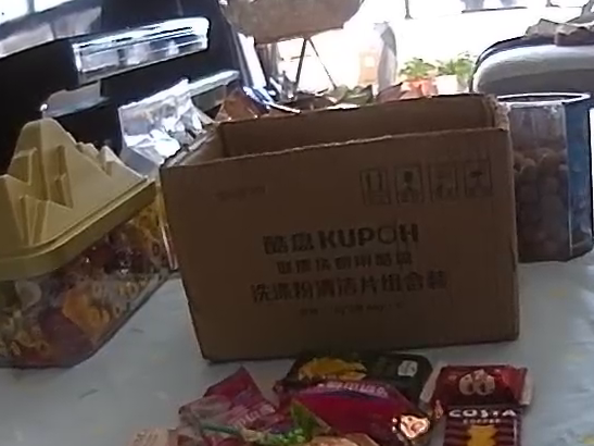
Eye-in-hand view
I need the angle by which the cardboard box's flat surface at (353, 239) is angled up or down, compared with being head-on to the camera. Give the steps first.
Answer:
Normal (right, down, forward): (-0.20, 0.36, -0.91)
Result: 22 degrees down
